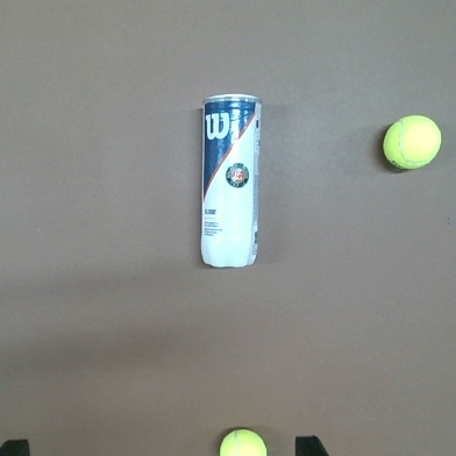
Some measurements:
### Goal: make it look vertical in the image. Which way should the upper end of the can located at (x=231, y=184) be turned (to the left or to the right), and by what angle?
Turn it left by 2°

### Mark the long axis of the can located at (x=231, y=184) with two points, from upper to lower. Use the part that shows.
(x=233, y=94) and (x=228, y=267)

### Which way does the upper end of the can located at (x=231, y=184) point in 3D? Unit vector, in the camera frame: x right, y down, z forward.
x=0.03, y=-1.00, z=-0.06

